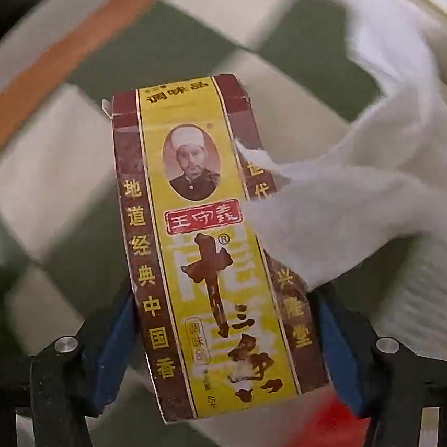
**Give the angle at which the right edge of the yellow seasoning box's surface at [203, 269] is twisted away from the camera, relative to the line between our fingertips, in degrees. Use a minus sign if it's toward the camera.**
3

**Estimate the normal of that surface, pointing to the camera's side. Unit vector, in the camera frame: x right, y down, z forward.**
(0.04, -0.25, -0.97)

